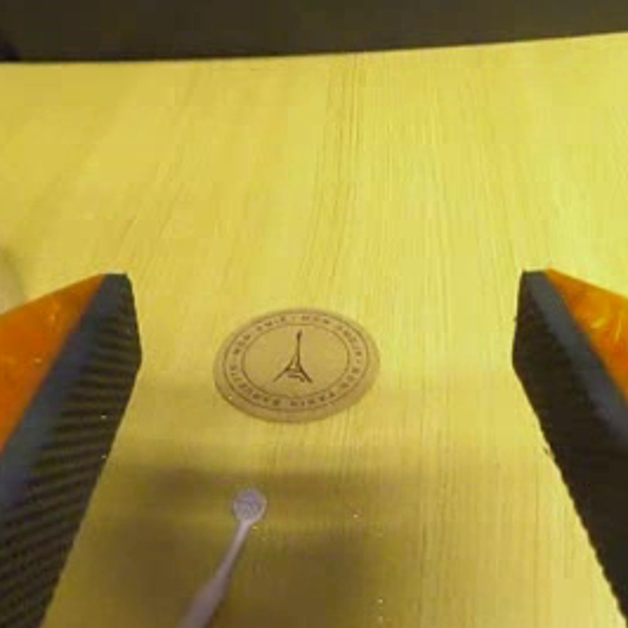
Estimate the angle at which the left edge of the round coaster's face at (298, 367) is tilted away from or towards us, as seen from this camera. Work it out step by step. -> Normal (right, down, forward): [-0.11, -0.61, -0.78]
Result: Away from us by 8 degrees
